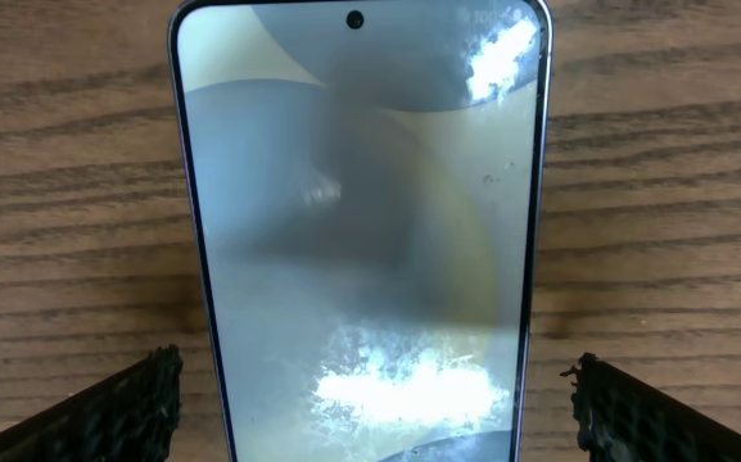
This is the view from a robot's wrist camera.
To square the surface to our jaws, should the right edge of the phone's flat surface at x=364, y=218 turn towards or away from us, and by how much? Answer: 0°
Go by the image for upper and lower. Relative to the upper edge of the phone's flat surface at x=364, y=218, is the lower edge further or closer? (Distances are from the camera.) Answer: further
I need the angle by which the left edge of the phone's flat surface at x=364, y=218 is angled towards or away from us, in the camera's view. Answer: away from us by 3°
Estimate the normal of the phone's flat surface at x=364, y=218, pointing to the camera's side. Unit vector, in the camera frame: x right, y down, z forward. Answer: (-0.03, 0.25, -0.97)
